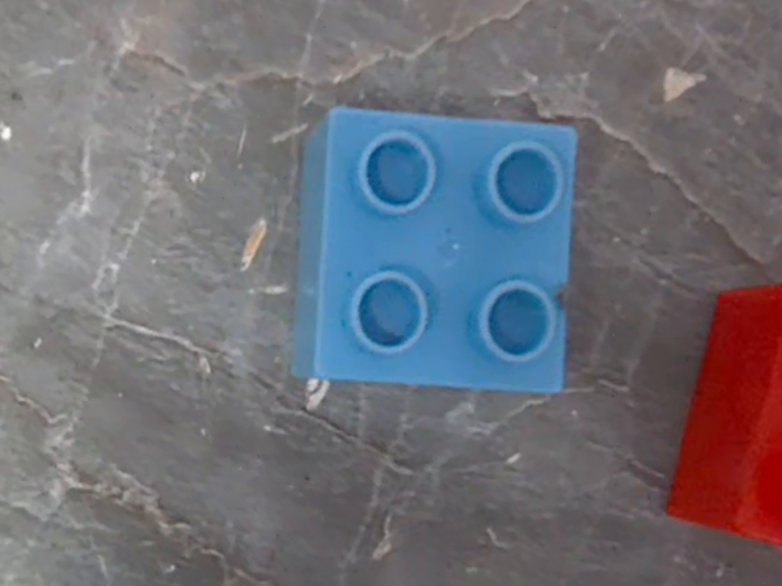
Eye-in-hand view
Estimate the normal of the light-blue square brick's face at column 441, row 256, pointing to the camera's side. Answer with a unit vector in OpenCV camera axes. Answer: [0.26, -0.08, -0.96]
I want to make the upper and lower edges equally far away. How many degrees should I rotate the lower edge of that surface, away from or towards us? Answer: Turn it away from us by 6°.
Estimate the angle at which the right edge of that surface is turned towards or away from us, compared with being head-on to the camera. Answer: Away from us by 17°.
